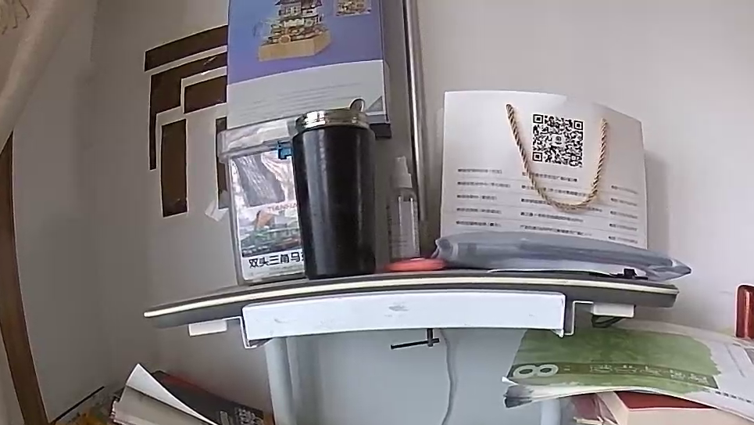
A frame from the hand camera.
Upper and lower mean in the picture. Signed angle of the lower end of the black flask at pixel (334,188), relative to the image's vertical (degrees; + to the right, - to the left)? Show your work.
Ends: lower (341,278); upper (329,100)
Result: 4
